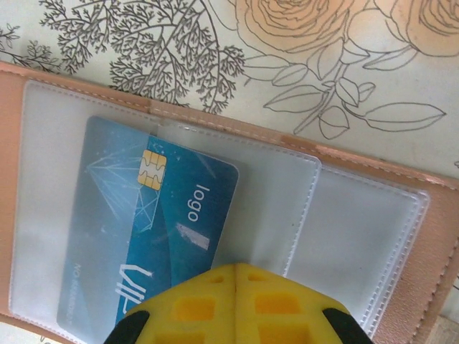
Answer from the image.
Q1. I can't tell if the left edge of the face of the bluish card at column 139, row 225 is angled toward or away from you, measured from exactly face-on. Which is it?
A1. Away from me.

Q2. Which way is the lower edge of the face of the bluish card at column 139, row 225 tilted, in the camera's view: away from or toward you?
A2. Away from me.

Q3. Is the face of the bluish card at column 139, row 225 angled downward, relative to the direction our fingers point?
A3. No.

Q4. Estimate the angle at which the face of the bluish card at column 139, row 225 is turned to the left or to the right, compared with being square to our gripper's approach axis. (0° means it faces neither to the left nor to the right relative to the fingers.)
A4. To the left by 16°.

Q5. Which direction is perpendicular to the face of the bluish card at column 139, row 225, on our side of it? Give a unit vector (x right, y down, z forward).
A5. [-0.27, 0.11, -0.96]

